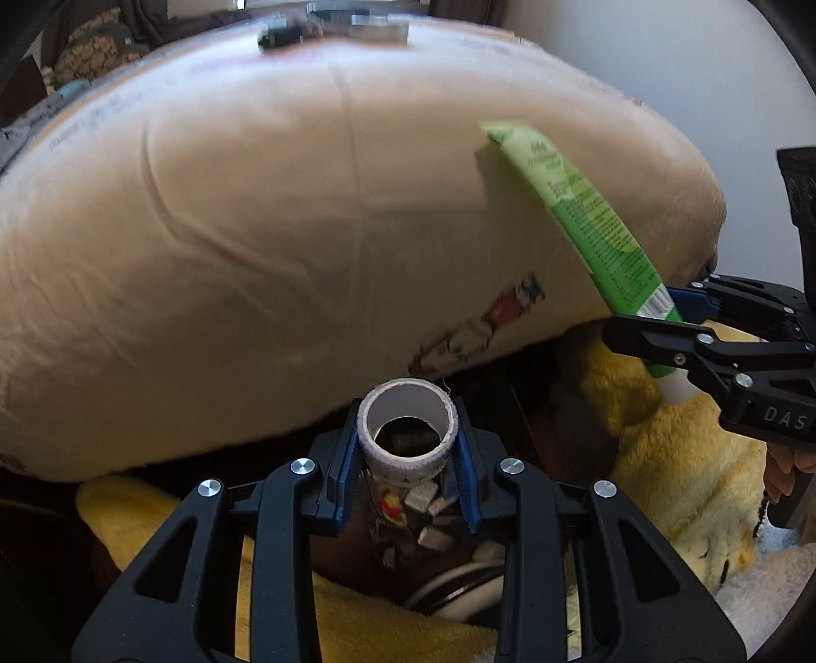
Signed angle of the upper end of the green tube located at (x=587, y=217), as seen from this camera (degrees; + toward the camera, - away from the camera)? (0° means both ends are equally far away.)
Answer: -4
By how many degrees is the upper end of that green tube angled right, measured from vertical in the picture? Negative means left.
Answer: -38
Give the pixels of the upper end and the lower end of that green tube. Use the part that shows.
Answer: (x=491, y=114) and (x=661, y=335)
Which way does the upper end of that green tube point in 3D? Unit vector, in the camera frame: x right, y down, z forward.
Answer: (-0.57, -0.82, 0.11)
